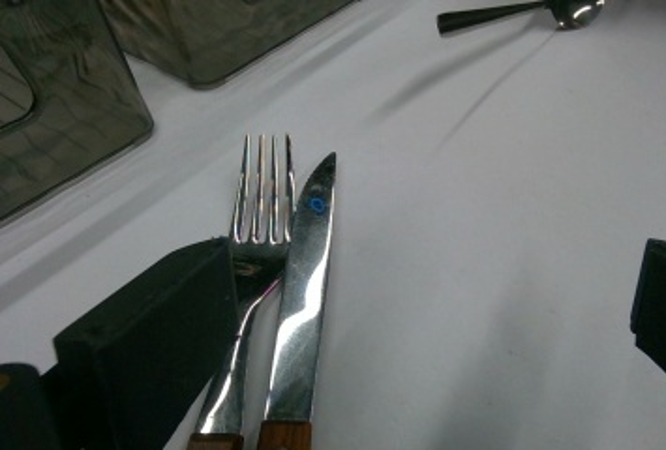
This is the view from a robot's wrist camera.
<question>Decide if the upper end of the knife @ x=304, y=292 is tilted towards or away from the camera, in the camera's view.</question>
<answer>Away from the camera</answer>
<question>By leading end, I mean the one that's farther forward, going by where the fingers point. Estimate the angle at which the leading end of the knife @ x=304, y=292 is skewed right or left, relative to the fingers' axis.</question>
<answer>1° left</answer>
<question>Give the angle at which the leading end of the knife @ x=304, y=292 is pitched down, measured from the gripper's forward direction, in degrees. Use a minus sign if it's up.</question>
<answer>-35</answer>
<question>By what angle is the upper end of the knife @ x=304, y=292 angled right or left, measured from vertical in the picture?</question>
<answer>8° right</answer>
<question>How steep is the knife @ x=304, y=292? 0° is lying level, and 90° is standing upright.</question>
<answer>0°</answer>
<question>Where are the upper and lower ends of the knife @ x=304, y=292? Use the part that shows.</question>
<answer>x=324, y=152 and x=283, y=449</answer>
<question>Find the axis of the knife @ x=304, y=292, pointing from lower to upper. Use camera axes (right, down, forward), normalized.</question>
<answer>(0.08, -0.79, 0.60)</answer>
